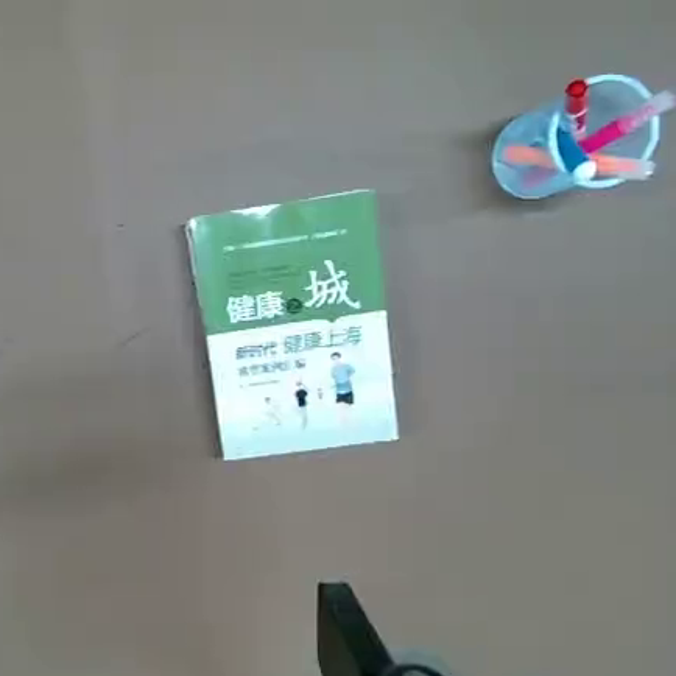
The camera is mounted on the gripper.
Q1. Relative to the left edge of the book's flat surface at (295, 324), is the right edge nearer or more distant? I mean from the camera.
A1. More distant.

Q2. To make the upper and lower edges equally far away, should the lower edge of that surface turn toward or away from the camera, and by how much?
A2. Turn it toward the camera by 5°.

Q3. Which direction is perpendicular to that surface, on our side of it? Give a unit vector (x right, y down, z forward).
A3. x=0.23, y=0.11, z=-0.97

